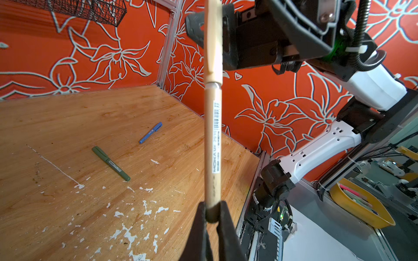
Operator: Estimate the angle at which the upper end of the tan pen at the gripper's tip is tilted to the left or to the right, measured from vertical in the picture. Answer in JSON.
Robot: {"direction": "none", "degrees": 0}
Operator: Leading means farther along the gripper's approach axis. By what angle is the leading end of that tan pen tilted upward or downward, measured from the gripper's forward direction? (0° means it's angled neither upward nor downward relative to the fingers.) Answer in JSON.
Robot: {"direction": "up", "degrees": 61}
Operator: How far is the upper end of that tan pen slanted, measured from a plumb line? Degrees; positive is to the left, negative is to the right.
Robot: 27
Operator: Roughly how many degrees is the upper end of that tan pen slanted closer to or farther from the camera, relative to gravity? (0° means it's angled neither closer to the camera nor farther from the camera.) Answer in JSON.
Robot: {"direction": "farther", "degrees": 32}
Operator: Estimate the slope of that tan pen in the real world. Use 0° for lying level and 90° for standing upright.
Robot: 51°
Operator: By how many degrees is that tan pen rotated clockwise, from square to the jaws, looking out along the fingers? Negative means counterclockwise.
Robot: 1
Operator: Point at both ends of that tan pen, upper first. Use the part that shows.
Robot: (213, 0) and (212, 222)
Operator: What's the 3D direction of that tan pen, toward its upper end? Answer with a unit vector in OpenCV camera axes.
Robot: (0.00, -1.00, 0.01)
